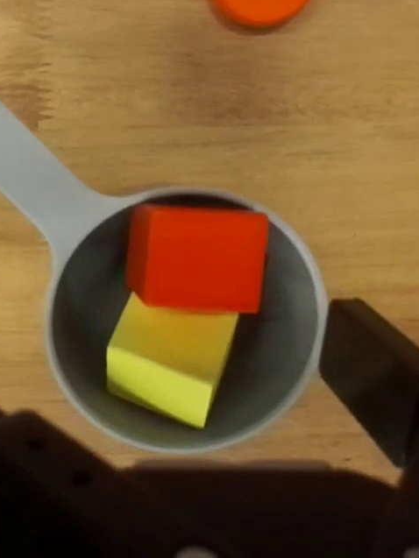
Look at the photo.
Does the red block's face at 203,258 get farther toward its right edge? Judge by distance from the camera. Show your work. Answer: Normal (right, down, forward): (0.18, 0.26, -0.95)
Result: yes
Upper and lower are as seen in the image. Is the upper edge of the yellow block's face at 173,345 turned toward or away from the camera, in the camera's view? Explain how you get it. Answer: Normal (right, down, forward): (0.21, -0.50, -0.84)
Result: away from the camera
